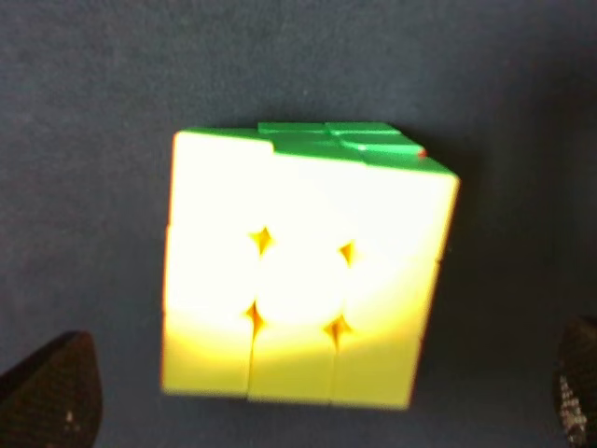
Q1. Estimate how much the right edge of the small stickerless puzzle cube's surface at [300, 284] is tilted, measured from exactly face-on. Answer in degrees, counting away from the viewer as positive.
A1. 4

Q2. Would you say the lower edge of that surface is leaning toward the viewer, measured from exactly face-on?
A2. No.

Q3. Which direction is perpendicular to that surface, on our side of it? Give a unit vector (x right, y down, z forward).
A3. [0.06, 0.30, -0.95]

